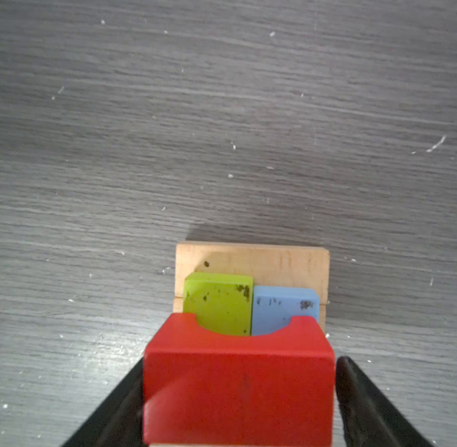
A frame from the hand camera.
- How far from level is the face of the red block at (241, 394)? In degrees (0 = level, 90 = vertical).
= 4 deg
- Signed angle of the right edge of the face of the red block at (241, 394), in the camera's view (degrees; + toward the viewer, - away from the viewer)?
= 3
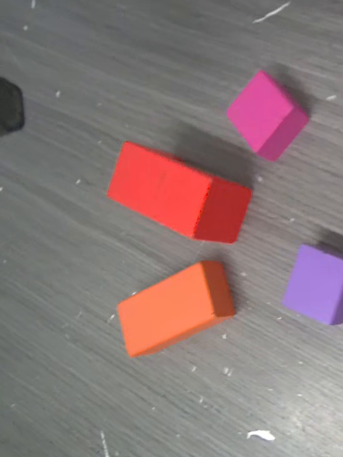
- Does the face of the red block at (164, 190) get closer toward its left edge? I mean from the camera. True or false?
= false
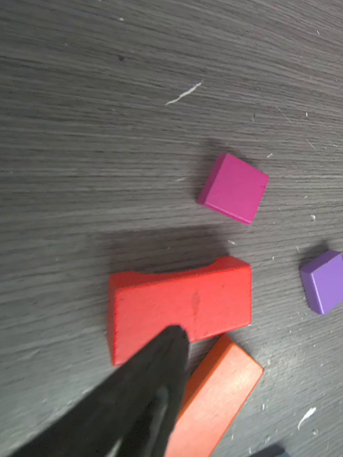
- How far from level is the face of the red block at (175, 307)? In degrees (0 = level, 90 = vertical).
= 2 deg
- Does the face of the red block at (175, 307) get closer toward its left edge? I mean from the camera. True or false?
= true
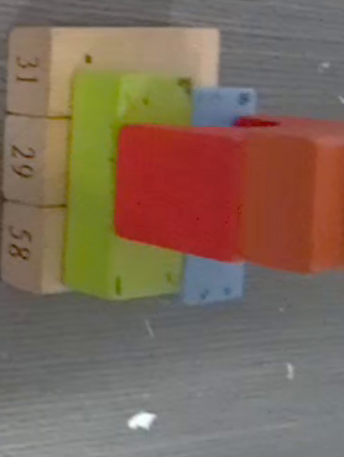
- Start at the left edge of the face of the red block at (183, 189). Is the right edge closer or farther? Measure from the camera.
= closer
